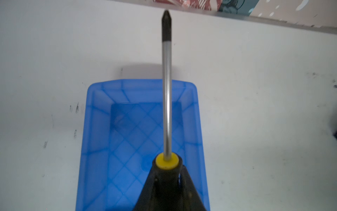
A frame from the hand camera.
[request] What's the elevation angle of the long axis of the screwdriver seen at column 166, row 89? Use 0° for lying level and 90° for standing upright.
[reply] 30 deg
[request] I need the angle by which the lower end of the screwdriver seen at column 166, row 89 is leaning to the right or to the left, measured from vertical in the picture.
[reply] 0 deg
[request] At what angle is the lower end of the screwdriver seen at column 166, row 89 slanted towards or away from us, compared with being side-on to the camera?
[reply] 12 deg away from us
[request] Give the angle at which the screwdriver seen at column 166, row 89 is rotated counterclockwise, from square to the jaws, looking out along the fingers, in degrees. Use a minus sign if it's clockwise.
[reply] 0
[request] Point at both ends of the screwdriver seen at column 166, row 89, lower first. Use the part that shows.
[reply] column 167, row 160 and column 166, row 9
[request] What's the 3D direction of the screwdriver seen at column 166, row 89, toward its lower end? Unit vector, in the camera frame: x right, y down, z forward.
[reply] (0.00, 0.96, 0.27)
